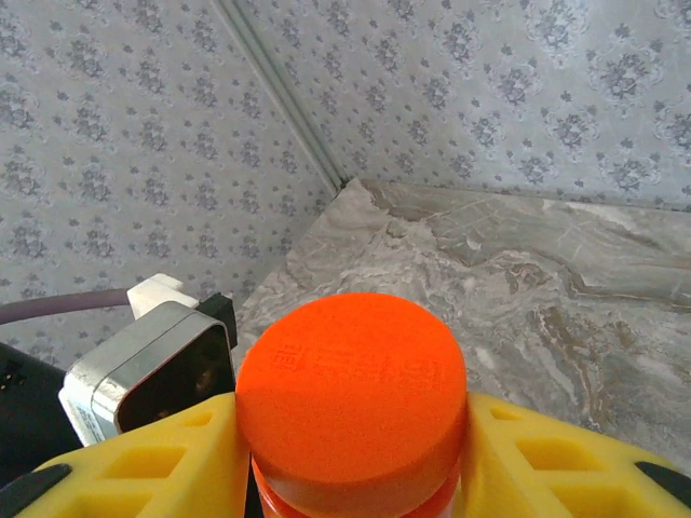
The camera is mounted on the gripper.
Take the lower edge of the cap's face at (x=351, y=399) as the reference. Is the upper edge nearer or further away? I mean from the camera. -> further away
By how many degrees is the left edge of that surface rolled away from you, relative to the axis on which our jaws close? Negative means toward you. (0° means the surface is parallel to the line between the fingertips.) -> 4
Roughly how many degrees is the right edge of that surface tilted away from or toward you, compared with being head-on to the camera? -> 5 degrees toward me
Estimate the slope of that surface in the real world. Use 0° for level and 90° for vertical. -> 22 degrees
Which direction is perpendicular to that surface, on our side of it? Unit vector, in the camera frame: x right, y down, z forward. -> x=-0.09, y=-0.75, z=-0.65
